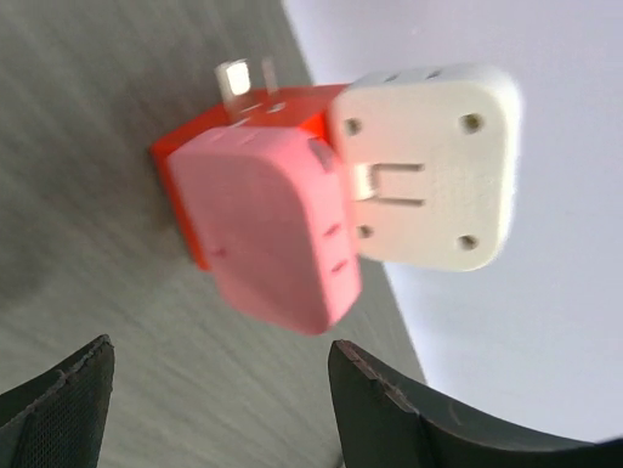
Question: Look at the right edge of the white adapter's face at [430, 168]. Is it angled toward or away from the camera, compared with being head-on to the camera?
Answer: toward the camera

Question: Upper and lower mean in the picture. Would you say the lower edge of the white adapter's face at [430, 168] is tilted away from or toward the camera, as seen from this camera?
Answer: away from the camera

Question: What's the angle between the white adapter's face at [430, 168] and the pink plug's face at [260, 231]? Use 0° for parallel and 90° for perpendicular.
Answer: 3 deg

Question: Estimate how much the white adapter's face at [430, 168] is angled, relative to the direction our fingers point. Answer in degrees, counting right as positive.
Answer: -37

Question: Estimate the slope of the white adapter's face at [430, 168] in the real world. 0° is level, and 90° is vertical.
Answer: 88 deg

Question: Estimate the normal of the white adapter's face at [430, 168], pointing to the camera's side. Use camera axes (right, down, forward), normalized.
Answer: x=-0.49, y=0.53, z=-0.69

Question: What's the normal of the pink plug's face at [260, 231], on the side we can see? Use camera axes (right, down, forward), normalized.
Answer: x=-0.55, y=0.51, z=-0.67

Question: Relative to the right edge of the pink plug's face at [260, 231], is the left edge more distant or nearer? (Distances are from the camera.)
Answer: more distant

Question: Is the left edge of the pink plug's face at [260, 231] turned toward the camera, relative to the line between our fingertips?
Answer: no

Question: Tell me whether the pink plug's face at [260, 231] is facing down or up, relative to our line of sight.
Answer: down

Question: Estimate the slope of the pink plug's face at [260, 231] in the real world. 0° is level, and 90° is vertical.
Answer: 89 deg

